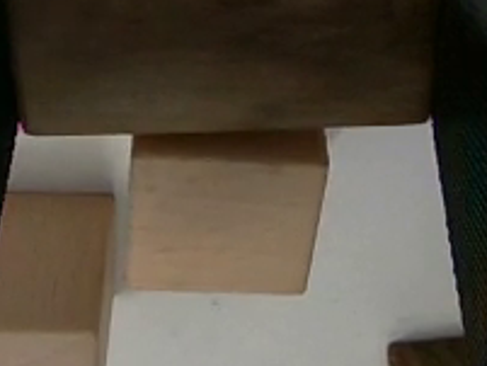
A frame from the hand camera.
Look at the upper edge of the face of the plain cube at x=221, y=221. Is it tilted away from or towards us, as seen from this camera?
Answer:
towards us
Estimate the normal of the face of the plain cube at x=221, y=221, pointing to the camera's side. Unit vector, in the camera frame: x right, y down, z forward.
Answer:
(0.01, 0.72, -0.69)
